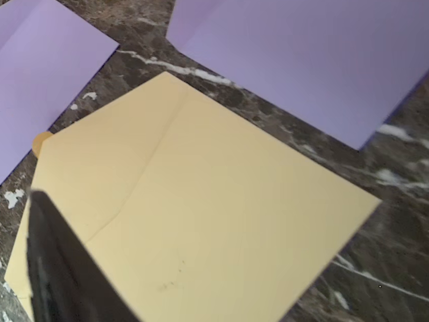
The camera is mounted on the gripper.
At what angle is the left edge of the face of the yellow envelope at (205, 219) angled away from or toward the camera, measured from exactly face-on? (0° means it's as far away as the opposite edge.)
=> away by 7°
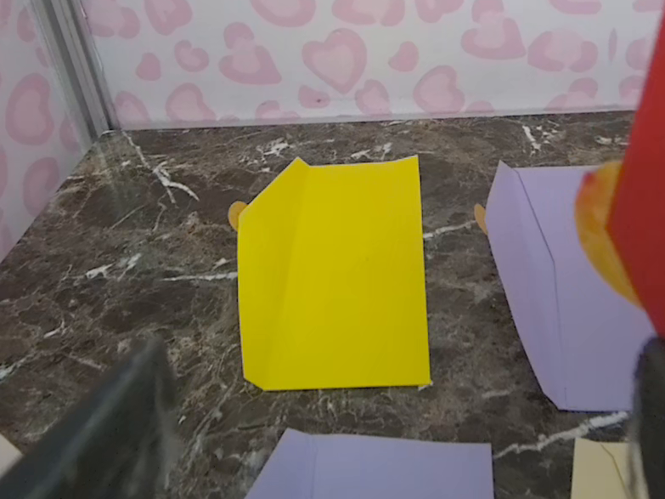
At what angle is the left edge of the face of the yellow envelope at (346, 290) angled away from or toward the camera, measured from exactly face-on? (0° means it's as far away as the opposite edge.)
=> away by 8°
